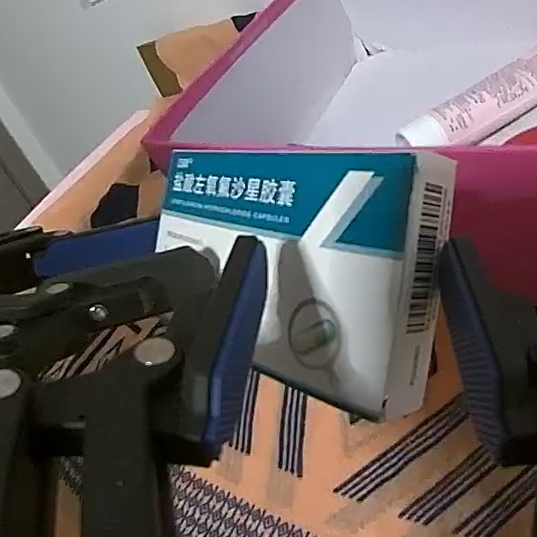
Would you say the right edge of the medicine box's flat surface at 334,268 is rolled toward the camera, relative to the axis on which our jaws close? Yes.
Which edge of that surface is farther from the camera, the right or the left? Left.
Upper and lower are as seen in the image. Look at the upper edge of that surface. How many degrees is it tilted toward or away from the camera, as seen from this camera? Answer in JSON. {"direction": "away", "degrees": 6}
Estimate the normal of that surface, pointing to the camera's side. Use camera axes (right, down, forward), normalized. (-0.73, -0.09, -0.68)
